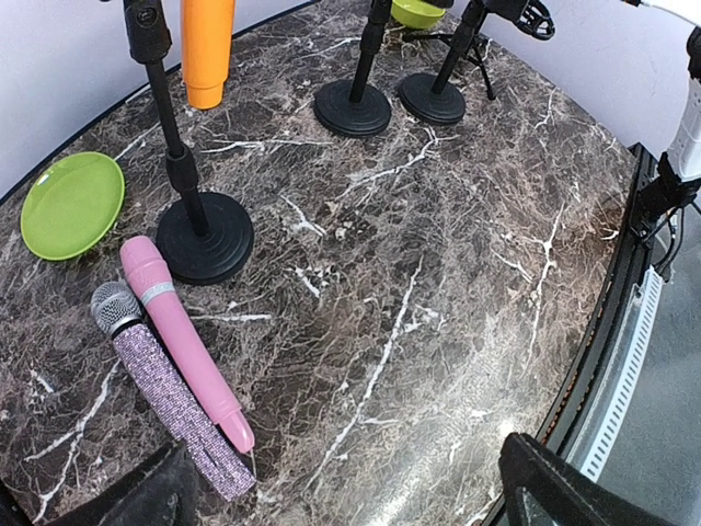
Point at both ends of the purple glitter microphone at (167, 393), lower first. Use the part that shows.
(243, 494) and (104, 283)
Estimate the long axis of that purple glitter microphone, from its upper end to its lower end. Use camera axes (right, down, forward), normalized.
[0.62, 0.77, -0.16]
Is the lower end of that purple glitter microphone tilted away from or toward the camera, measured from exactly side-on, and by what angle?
toward the camera by 11 deg
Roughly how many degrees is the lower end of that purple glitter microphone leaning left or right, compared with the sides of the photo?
right by 33 deg
